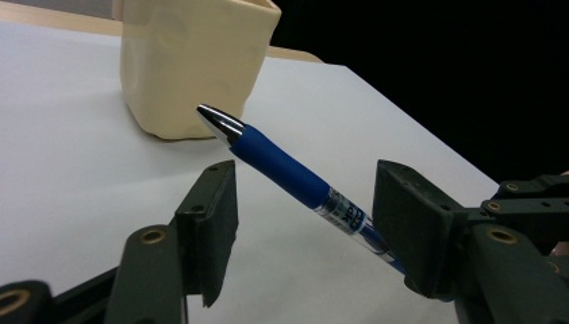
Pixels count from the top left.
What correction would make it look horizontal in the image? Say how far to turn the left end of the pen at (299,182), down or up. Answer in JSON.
{"turn": "down", "degrees": 37}
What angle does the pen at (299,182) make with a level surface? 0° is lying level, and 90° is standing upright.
18 deg.
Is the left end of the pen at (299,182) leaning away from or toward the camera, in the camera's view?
Toward.
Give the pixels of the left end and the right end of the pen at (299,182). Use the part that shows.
(199,105) and (408,265)
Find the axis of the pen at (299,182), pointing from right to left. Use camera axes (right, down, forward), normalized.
(-0.75, -0.59, -0.31)
